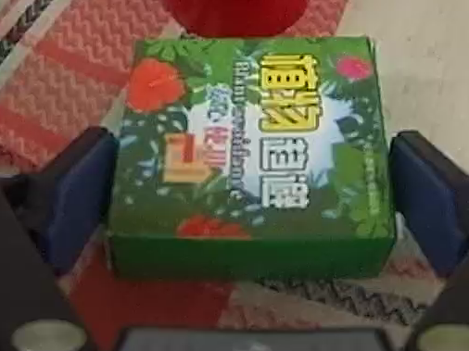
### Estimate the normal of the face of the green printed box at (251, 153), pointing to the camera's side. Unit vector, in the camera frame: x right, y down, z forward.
x=-0.04, y=-0.54, z=-0.84

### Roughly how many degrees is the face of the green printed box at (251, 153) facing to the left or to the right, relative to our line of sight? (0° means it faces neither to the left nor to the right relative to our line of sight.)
2° left

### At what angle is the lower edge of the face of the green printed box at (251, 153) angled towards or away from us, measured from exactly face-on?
34° towards

